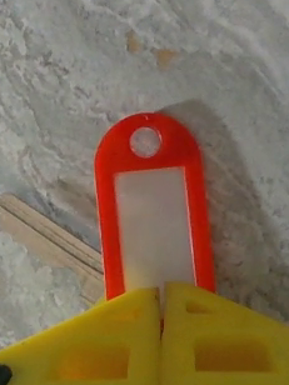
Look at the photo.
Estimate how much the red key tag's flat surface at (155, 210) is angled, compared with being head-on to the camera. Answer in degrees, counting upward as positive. -9
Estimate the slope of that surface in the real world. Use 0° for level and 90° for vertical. 7 degrees
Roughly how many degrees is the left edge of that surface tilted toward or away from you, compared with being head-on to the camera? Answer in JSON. {"direction": "away", "degrees": 8}
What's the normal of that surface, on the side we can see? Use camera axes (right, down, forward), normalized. (-0.15, 0.11, -0.98)
